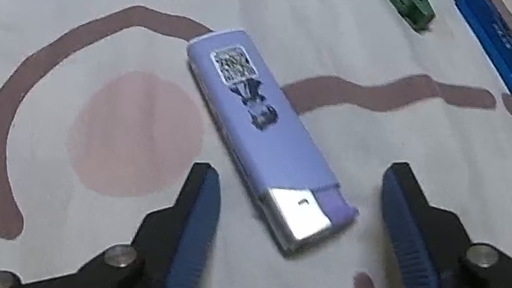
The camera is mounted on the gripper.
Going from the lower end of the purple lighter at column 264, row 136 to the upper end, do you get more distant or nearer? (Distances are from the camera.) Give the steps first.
Ends: upper column 211, row 31; lower column 320, row 240
Axis, lower to upper (right, down, forward): [-0.42, -0.82, 0.38]
Result: More distant.
